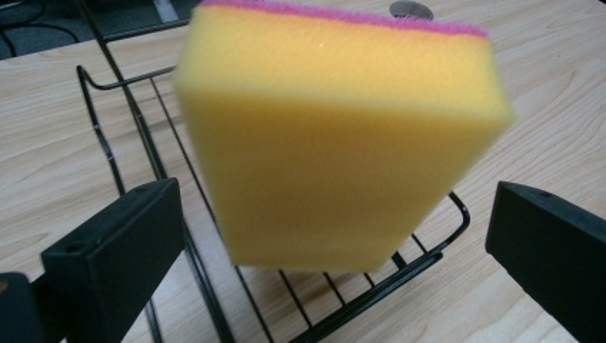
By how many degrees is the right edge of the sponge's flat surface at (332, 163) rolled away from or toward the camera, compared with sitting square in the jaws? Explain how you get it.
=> Normal (right, down, forward): x=-0.04, y=0.82, z=-0.57
Line between the fingertips: x=1.00, y=0.00, z=0.00
Result: toward by 3°
